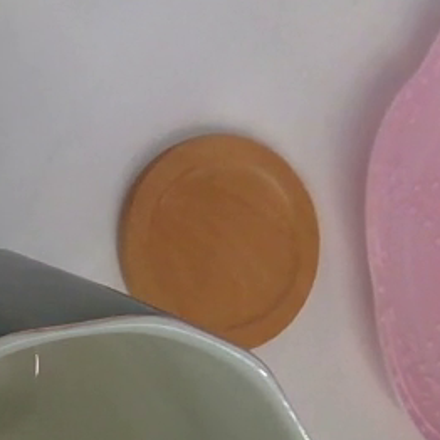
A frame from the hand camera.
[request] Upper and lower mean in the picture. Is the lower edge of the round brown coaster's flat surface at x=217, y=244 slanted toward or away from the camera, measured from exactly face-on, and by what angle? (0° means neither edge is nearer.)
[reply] Toward the camera by 7°.
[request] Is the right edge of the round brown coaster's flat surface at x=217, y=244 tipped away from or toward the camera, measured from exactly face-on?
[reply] Away from the camera.
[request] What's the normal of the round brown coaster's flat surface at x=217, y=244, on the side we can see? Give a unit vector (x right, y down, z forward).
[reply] [0.58, -0.13, -0.81]
